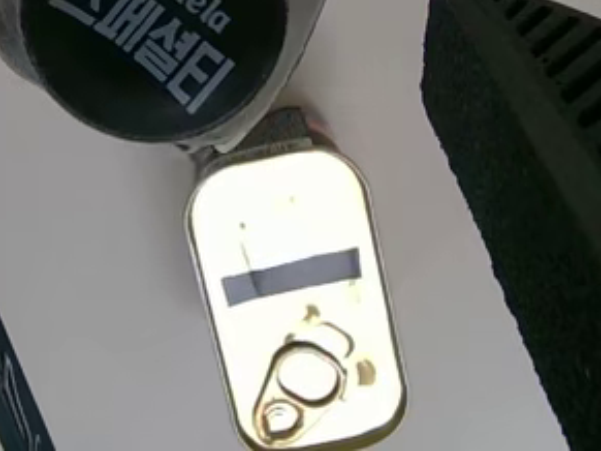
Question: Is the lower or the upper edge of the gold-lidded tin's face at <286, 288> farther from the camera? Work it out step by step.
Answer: Normal (right, down, forward): [0.10, 0.44, -0.89]
Result: Lower

